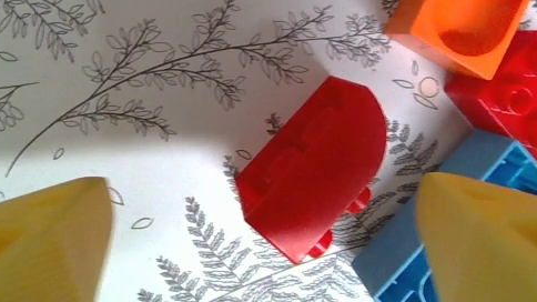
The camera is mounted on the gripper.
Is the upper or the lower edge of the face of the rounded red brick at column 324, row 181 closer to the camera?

upper

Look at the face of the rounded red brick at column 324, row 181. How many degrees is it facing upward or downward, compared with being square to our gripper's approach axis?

up by 31°

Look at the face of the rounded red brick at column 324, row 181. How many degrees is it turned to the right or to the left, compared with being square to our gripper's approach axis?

right by 4°

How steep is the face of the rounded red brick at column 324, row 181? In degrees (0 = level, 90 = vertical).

8°

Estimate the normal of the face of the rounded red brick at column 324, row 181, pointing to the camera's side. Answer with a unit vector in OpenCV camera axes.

[0.07, 0.16, -0.98]

